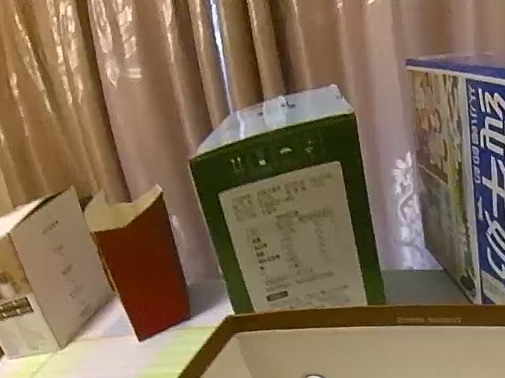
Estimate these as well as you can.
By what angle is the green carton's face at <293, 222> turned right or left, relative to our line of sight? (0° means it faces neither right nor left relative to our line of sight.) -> 0 deg.
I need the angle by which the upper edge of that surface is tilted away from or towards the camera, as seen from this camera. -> Towards by 18 deg.
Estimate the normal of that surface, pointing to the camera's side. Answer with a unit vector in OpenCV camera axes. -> [-0.07, 0.26, -0.96]
